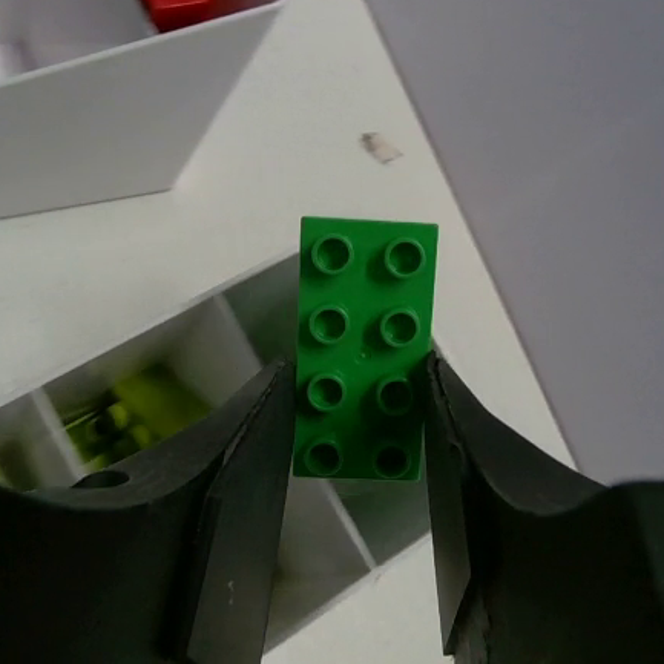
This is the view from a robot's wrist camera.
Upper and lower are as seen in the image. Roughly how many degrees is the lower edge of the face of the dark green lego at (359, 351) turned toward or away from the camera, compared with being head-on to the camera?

8 degrees away

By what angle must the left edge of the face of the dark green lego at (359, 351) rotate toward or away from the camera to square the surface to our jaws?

Turn it 3 degrees away from the camera

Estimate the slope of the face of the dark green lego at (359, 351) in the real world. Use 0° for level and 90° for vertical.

42 degrees

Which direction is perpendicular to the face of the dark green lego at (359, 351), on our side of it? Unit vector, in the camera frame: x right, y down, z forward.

[-0.04, 0.11, -0.99]

